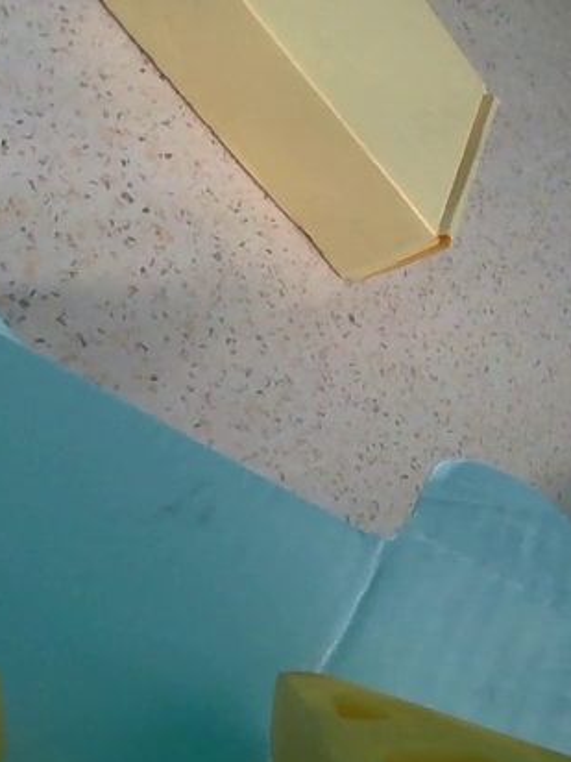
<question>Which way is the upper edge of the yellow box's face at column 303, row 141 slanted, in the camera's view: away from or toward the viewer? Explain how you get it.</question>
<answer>Normal (right, down, forward): (-0.25, 0.71, -0.66)
Result: toward the viewer</answer>
